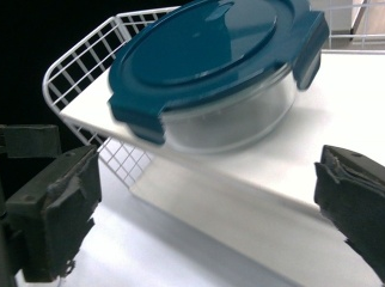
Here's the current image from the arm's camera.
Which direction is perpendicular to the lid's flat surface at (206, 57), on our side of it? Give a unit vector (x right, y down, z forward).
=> x=-0.33, y=-0.63, z=-0.71
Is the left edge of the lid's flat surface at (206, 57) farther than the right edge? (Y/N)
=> Y
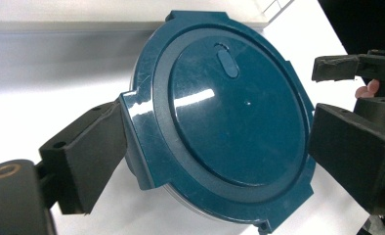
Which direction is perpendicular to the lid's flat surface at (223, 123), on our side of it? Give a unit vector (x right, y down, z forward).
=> x=0.43, y=-0.32, z=-0.85
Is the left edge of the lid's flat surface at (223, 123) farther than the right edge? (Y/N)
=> N
